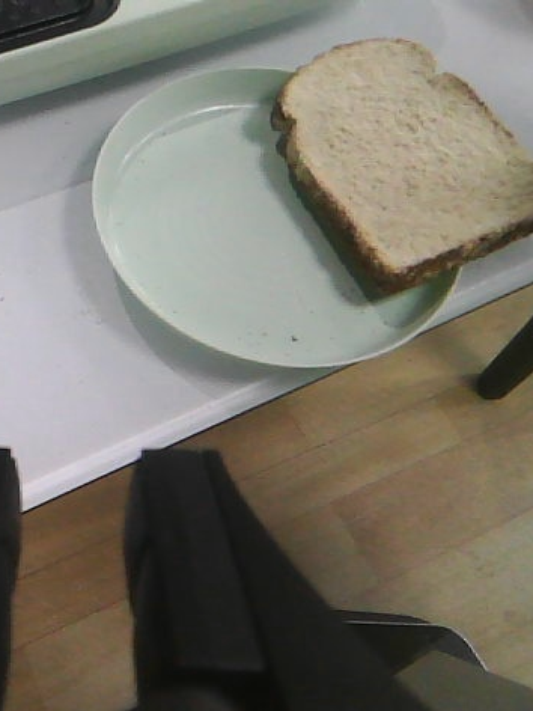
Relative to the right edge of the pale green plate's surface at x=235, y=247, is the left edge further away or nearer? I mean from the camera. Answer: Nearer.
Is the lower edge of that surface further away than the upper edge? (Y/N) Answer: N
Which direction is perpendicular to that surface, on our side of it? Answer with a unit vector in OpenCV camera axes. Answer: (0.28, -0.44, -0.85)
